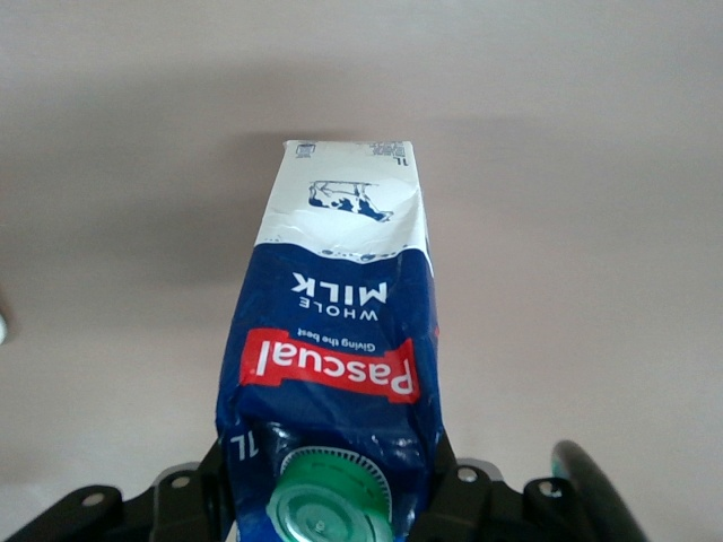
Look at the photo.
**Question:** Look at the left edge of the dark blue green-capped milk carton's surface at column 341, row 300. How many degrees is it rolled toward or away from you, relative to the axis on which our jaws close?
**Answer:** 5 degrees toward.

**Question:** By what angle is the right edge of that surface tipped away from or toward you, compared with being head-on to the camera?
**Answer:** 5 degrees away.

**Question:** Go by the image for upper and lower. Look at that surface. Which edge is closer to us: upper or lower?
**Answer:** Lower.

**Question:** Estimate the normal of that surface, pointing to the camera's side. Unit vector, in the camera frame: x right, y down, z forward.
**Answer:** [0.09, -0.78, -0.62]

